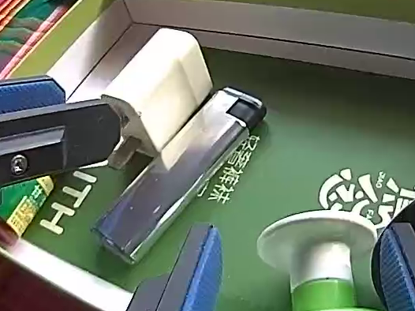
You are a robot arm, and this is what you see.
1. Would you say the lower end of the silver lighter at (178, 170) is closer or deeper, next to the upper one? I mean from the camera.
Closer.
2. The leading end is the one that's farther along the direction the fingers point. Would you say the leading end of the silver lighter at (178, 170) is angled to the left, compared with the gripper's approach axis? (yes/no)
No.
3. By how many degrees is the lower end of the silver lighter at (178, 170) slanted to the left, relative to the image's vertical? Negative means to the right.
40
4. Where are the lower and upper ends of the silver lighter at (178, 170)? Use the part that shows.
(111, 252) and (247, 89)
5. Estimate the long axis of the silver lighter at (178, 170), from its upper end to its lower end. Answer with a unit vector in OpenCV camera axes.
(-0.59, 0.72, -0.36)
